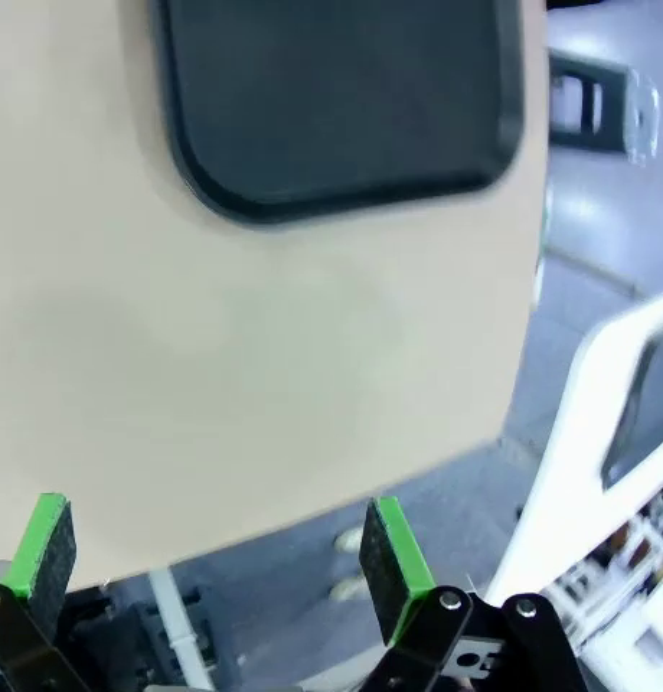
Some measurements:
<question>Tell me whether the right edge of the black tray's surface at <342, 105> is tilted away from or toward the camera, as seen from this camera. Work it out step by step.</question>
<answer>Normal (right, down, forward): (0.52, 0.40, -0.75)
Result: away from the camera</answer>
